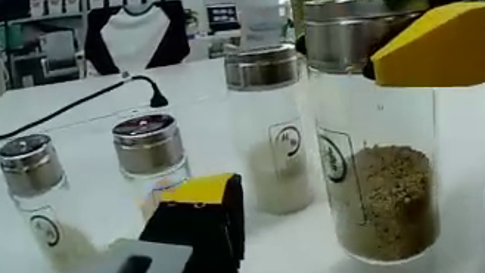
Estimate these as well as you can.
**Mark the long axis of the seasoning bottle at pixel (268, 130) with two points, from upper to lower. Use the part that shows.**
(257, 47) and (285, 213)

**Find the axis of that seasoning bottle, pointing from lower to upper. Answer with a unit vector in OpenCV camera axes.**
(-0.16, -0.94, -0.30)

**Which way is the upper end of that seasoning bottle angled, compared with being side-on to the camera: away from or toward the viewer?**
toward

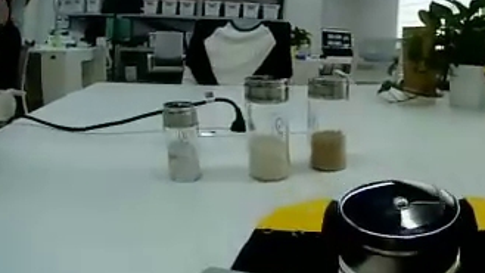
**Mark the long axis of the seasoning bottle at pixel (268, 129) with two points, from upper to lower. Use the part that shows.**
(268, 77) and (271, 180)

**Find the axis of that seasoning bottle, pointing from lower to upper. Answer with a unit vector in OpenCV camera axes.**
(-0.03, -0.96, -0.29)

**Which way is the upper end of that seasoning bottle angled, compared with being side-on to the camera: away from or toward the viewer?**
toward

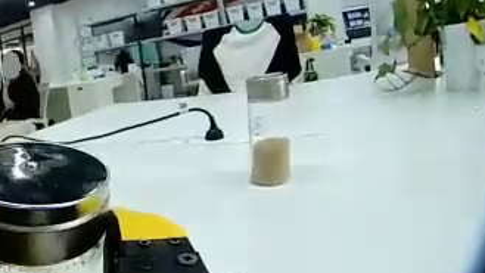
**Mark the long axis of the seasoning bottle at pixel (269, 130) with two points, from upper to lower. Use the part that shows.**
(265, 74) and (268, 186)

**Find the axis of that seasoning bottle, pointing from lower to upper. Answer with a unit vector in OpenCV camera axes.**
(-0.08, -0.96, -0.27)

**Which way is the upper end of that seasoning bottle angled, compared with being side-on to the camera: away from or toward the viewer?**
toward

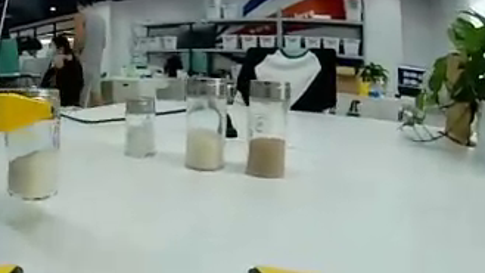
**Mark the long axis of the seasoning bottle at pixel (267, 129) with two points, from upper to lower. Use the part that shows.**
(268, 80) and (264, 177)

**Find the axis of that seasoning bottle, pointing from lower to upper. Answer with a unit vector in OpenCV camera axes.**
(0.04, -0.98, -0.18)

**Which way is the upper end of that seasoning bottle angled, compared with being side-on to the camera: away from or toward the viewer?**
toward

